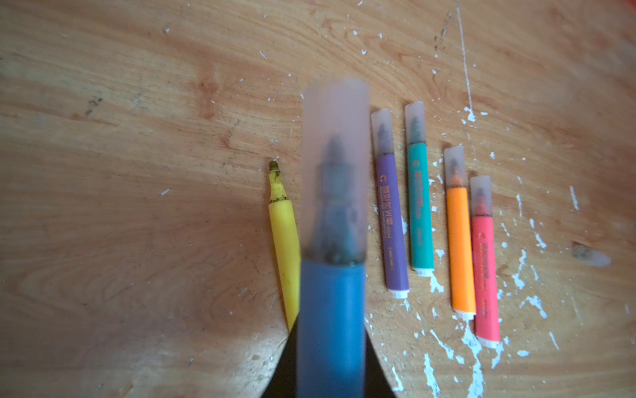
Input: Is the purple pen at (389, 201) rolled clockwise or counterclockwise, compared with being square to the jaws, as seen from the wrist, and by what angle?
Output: counterclockwise by 3°
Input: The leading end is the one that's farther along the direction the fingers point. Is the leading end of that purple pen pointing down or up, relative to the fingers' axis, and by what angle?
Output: up by 53°
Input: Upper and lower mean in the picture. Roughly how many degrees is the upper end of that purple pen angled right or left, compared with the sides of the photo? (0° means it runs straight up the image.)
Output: left by 5°
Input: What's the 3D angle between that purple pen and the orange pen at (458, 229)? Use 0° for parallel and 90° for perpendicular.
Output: 6°
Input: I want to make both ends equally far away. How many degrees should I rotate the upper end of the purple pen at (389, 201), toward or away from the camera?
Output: turn it toward the camera by 7°
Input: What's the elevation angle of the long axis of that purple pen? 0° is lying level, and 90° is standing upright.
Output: 1°
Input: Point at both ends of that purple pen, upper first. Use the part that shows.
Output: (380, 109) and (398, 298)
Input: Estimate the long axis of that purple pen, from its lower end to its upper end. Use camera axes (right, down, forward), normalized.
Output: [-0.05, -0.99, 0.14]
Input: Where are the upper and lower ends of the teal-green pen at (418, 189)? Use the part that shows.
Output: (414, 102) and (422, 276)
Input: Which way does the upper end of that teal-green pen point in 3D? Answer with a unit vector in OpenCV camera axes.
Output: [0.03, -0.99, 0.16]
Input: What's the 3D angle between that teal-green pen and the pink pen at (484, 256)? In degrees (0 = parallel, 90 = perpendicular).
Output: 5°
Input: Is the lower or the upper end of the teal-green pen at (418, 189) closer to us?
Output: lower
